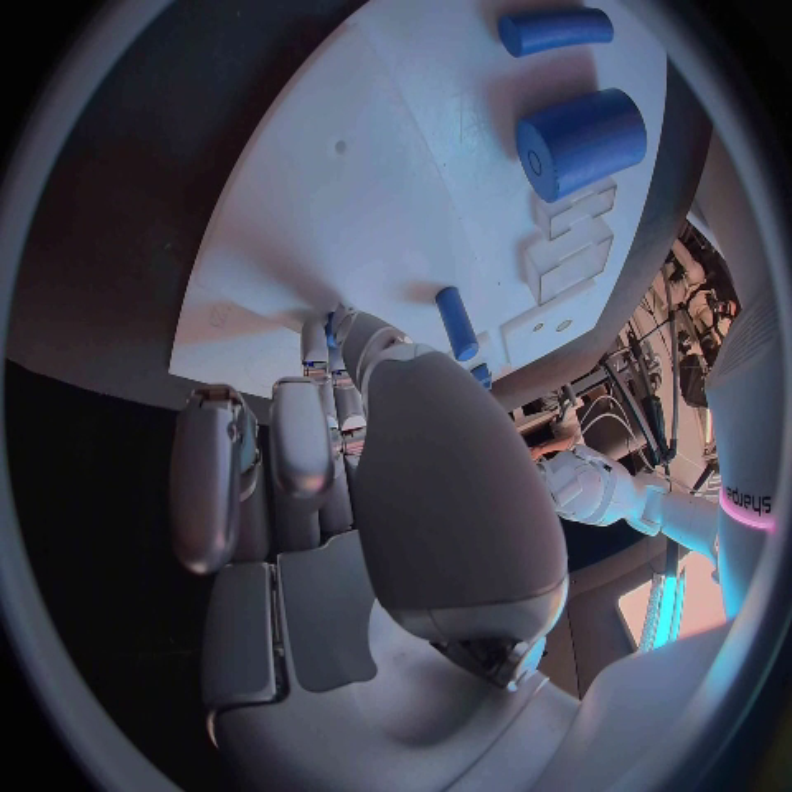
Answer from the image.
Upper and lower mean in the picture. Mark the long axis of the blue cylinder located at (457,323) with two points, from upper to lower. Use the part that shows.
(444,289) and (469,358)
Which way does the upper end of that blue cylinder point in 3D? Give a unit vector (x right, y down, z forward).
x=-0.22, y=-0.89, z=0.39
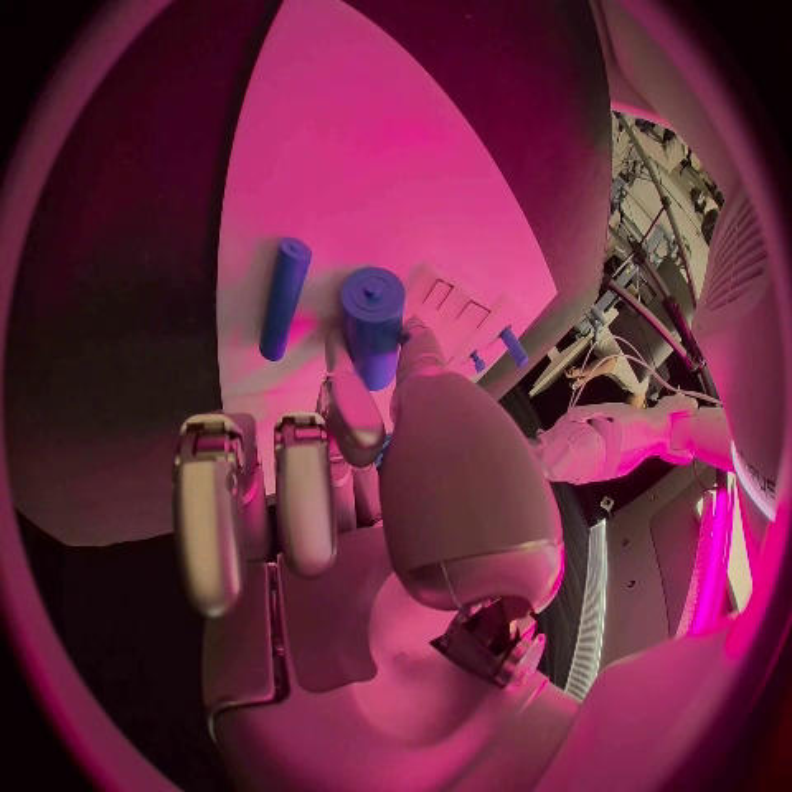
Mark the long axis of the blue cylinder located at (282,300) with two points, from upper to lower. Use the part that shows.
(298,240) and (269,360)
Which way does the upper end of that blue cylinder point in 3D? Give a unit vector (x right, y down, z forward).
x=0.54, y=-0.56, z=-0.63
